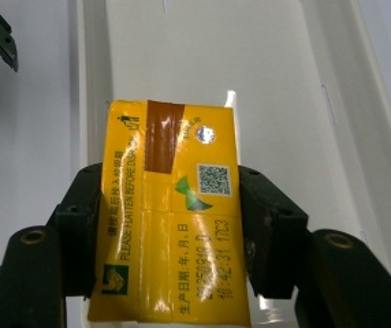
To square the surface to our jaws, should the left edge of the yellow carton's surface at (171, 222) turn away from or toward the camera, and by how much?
turn it 1 degree away from the camera
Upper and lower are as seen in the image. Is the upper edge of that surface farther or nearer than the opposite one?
farther
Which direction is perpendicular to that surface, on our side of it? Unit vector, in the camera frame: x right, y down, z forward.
(0.20, -0.36, -0.91)
